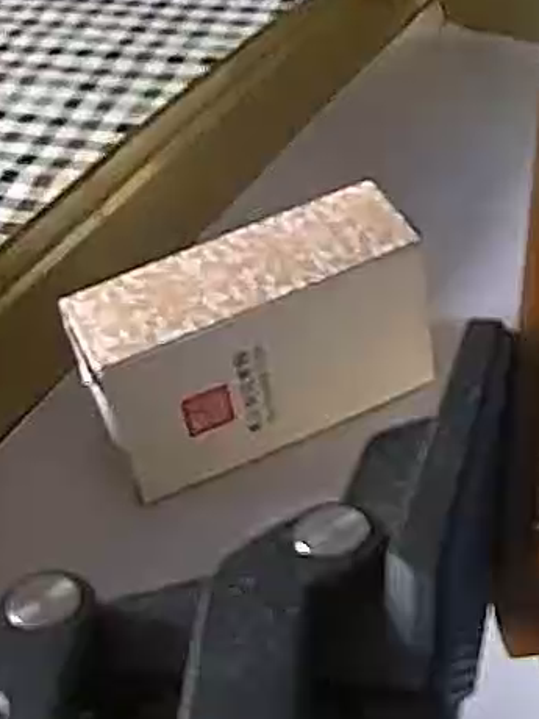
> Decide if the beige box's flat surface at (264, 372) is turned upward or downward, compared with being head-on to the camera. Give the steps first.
Normal (right, down, forward): (0.42, 0.55, -0.72)
Result: down
